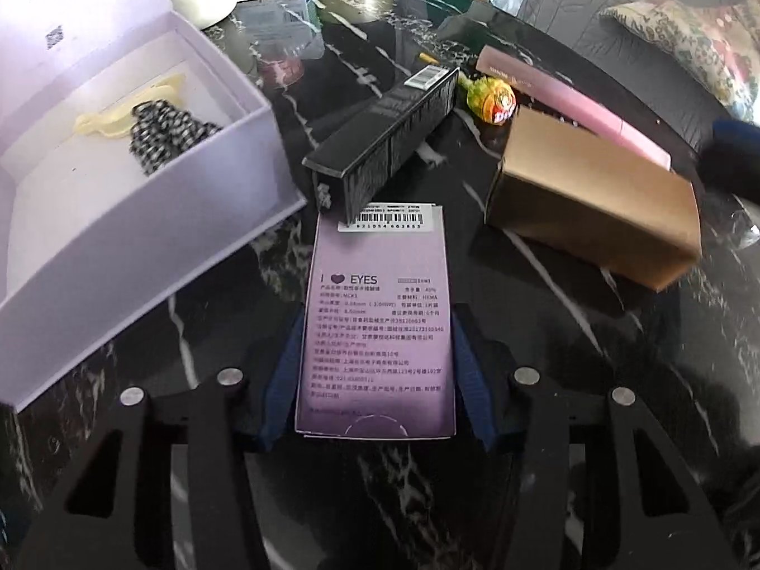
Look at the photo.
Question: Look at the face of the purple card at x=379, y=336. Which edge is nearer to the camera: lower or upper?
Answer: lower

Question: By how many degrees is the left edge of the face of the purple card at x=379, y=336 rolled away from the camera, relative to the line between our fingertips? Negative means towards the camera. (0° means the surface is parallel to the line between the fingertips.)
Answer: 1

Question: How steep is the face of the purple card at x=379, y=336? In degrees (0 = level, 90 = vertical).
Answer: 2 degrees

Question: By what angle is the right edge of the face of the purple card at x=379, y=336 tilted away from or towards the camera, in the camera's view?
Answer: away by 1 degree

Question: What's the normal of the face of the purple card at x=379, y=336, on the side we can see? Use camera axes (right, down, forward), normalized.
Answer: x=0.01, y=-0.38, z=-0.93

